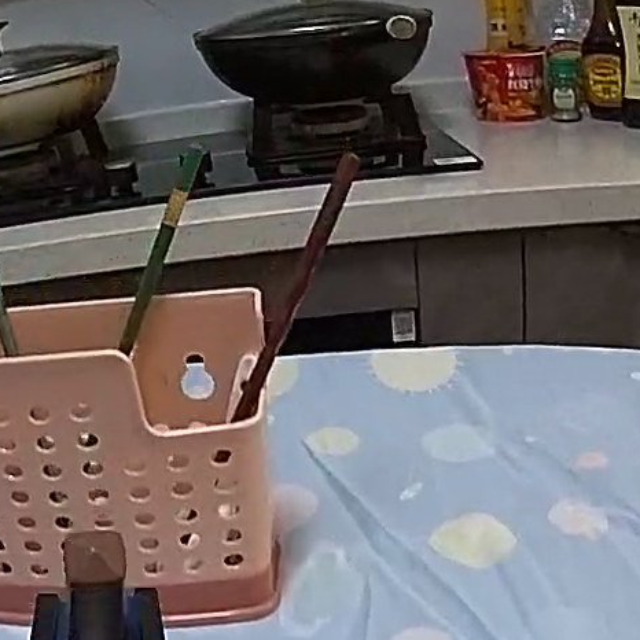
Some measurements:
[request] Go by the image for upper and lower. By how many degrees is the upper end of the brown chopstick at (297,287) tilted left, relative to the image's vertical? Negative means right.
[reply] -23
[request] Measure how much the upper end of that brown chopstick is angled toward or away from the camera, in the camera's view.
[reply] Toward the camera by 3 degrees.
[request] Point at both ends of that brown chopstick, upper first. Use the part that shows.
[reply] (354,152) and (237,423)
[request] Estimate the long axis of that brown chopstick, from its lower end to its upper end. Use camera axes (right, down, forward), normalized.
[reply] x=0.41, y=-0.91, z=-0.07
